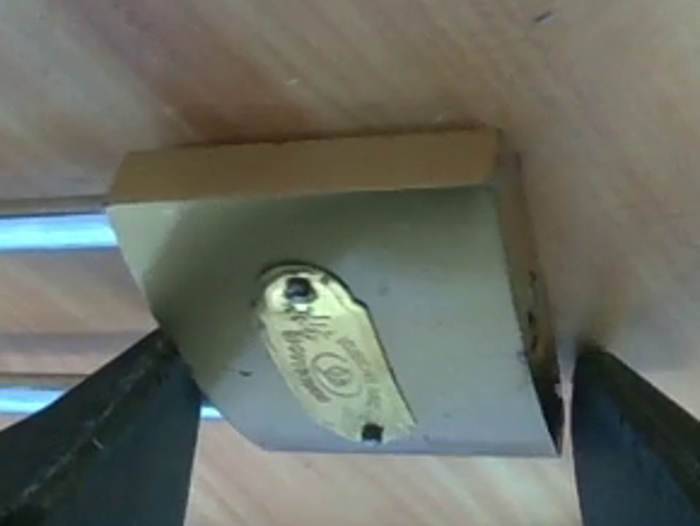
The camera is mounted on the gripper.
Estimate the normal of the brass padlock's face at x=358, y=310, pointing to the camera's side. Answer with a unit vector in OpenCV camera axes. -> x=-0.18, y=0.74, z=-0.65
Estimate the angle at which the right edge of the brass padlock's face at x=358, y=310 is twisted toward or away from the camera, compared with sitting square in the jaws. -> Toward the camera by 8 degrees.
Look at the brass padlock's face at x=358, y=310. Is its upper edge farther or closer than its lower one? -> Closer.
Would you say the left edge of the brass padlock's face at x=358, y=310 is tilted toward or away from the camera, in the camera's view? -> Away from the camera.
